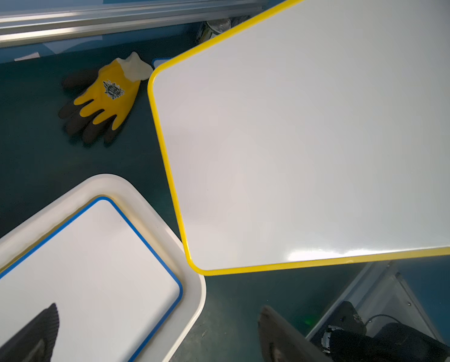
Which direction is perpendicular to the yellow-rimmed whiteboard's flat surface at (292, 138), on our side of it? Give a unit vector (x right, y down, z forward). (-0.03, 0.18, -0.98)
